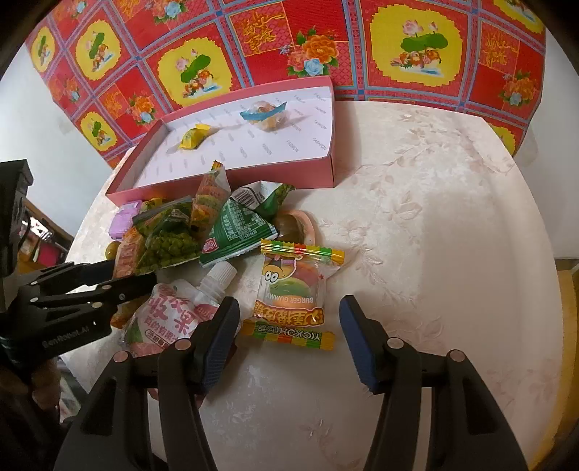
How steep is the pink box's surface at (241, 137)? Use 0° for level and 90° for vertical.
1 degree
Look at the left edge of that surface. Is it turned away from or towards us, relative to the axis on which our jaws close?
away
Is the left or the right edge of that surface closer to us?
right
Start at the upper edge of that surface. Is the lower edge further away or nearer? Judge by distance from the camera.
nearer
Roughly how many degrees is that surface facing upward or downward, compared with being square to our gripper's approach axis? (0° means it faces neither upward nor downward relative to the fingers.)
43 degrees up
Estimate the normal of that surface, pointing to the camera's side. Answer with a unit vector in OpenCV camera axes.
(-0.22, -0.48, -0.85)
